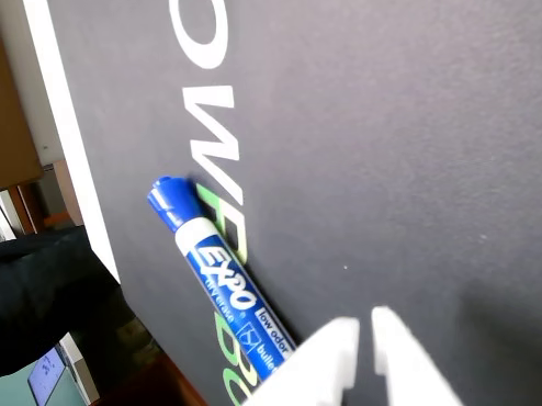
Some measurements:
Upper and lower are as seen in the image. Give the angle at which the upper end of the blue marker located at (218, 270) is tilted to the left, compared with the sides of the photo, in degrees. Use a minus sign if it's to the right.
31
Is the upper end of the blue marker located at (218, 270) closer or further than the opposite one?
further
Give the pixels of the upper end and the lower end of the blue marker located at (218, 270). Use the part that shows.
(162, 177) and (277, 367)
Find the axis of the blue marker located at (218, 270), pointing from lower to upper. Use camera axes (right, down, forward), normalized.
[-0.55, -0.77, 0.34]
